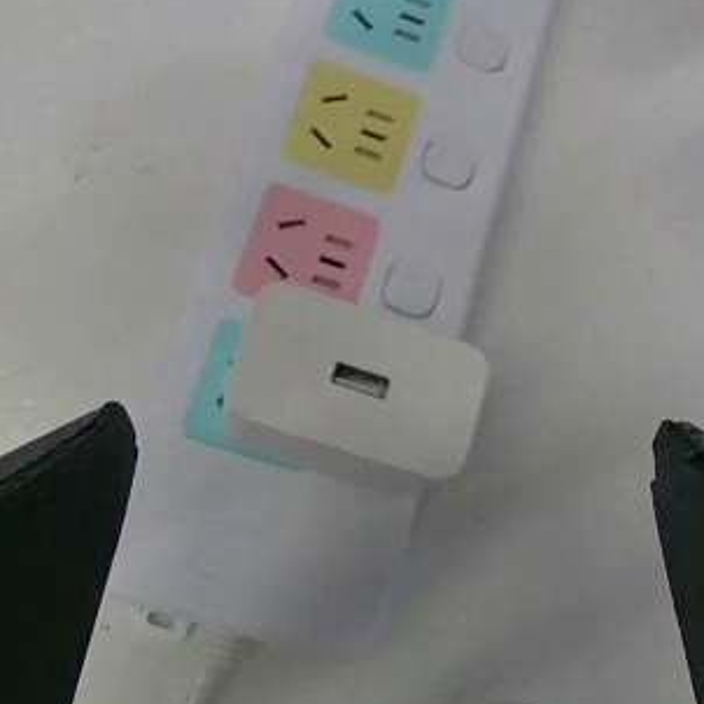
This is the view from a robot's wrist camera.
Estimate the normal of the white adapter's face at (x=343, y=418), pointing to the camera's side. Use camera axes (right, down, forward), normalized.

(0.15, -0.21, -0.97)

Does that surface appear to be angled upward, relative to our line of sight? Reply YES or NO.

YES

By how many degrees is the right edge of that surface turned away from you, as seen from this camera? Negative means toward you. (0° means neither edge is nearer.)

8

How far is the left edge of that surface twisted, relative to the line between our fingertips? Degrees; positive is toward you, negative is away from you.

13

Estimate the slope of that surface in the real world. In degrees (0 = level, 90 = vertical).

1 degree.

